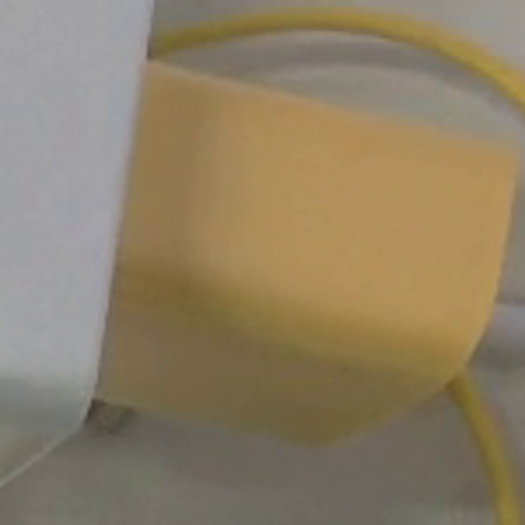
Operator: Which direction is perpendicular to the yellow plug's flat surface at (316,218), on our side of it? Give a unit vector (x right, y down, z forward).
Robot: x=0.21, y=-0.33, z=-0.92
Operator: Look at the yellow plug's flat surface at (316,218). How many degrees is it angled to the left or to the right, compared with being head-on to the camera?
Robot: Right by 15°.
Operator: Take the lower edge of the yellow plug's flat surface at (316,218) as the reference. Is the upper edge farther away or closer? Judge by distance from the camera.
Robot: Farther away.
